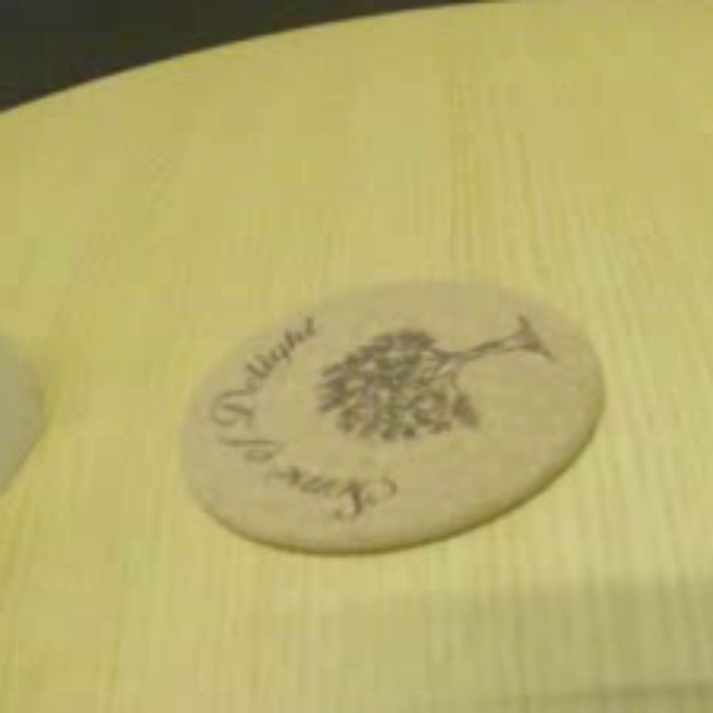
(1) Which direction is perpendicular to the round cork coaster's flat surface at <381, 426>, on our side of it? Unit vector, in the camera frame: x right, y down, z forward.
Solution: x=-0.25, y=-0.74, z=-0.62
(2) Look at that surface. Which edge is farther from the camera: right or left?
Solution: left
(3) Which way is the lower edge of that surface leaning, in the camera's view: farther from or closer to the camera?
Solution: closer
